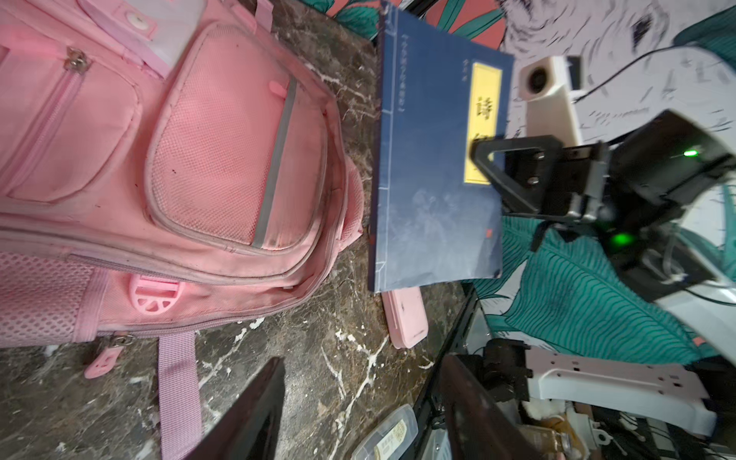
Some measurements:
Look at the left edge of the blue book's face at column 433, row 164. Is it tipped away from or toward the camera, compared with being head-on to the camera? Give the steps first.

Normal (right, down, forward): x=0.43, y=0.11, z=-0.89
Result: Toward.

